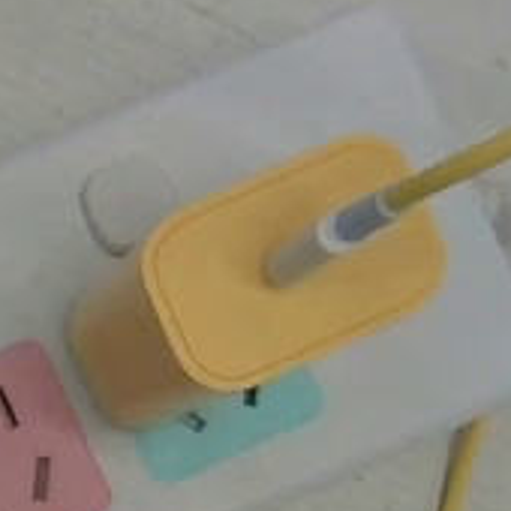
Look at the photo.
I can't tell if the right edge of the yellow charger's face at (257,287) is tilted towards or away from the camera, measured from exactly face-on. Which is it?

away

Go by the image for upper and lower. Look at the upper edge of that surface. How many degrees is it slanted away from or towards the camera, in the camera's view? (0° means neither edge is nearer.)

away by 18 degrees

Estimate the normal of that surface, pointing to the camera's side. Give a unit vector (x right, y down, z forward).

x=0.29, y=-0.31, z=-0.91

